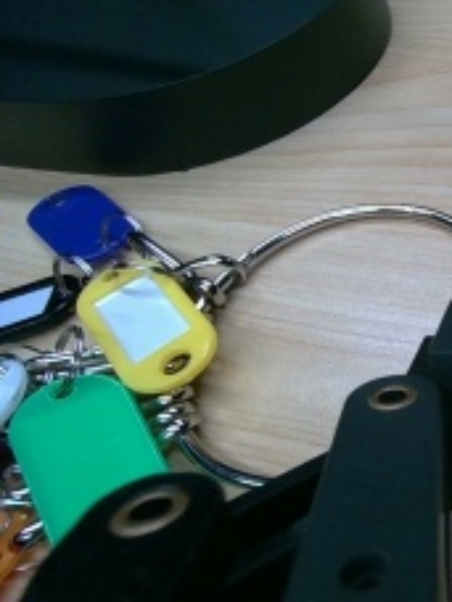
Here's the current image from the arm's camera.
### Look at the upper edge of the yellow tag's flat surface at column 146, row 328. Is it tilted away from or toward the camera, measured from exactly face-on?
away

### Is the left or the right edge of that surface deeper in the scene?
left

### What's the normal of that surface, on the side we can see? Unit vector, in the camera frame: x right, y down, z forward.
[-0.42, -0.58, -0.69]

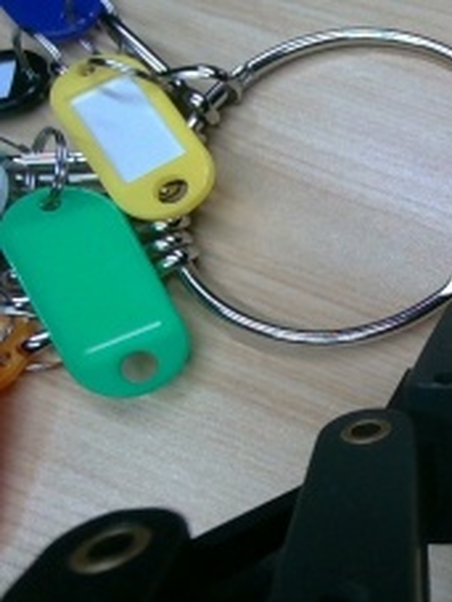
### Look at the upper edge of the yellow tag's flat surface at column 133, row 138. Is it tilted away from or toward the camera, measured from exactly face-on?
away

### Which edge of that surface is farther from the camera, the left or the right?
left

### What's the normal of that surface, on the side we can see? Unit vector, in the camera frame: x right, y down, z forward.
[-0.39, -0.30, -0.87]

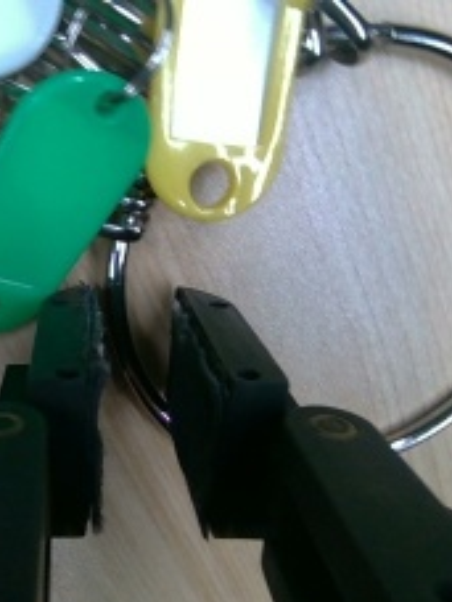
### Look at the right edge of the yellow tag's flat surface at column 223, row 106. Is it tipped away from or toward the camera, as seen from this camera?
away

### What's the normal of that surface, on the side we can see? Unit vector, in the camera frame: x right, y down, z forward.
[0.35, 0.29, -0.89]

